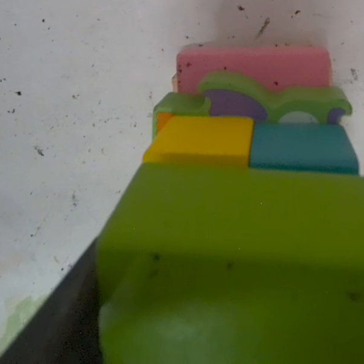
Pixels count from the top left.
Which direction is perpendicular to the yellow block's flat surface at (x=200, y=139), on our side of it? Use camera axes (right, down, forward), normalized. (-0.07, -0.86, -0.50)
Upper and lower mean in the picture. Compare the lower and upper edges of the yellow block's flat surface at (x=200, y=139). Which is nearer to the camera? the lower edge
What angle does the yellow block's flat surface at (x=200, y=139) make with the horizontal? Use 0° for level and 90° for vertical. 85°
